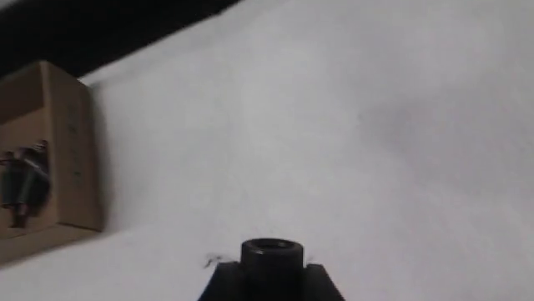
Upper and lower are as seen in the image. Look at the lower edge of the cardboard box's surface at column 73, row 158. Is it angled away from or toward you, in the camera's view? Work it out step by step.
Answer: Normal (right, down, forward): [0.91, -0.36, -0.22]
Result: toward me
